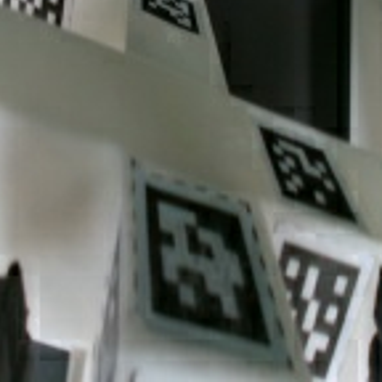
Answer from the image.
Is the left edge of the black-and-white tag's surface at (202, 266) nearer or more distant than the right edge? Nearer.
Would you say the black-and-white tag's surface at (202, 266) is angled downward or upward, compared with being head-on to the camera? Upward.
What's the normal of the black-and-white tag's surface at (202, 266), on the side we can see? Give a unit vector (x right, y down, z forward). [0.30, -0.82, -0.49]
